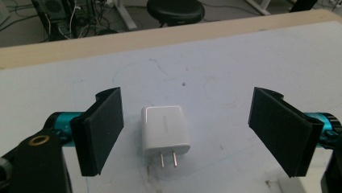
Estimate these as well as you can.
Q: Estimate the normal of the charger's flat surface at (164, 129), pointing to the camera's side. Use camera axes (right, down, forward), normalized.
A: [0.11, -0.64, -0.76]
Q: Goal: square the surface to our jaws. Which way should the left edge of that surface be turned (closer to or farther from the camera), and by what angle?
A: turn it farther from the camera by 6°
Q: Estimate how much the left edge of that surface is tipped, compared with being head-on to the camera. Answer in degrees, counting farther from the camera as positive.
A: -5
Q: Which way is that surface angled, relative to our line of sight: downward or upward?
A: up
